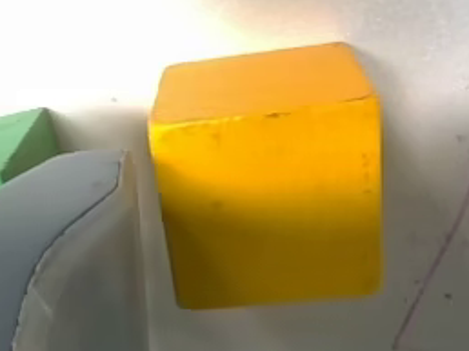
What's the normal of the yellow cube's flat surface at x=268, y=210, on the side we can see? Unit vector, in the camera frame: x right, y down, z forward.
[0.02, 0.39, -0.92]
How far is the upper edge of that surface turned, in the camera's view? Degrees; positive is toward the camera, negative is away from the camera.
26
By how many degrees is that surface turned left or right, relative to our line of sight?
4° right
